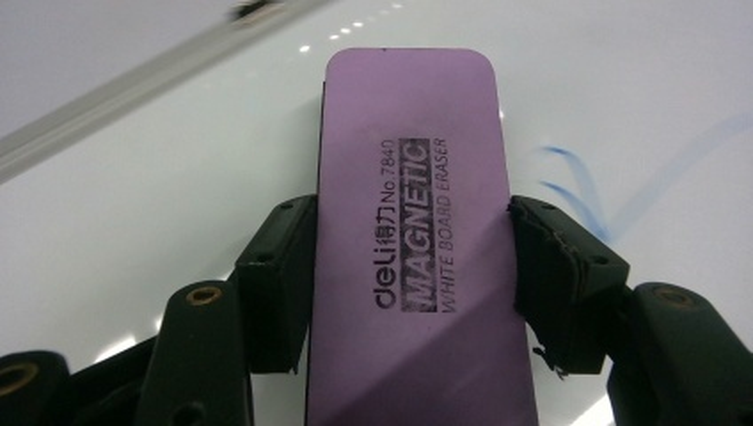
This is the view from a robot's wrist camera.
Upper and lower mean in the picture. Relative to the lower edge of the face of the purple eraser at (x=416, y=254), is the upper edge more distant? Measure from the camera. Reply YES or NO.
YES
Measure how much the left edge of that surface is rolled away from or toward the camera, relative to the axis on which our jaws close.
1 deg toward
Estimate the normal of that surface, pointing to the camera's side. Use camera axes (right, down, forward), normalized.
[0.01, -0.31, -0.95]
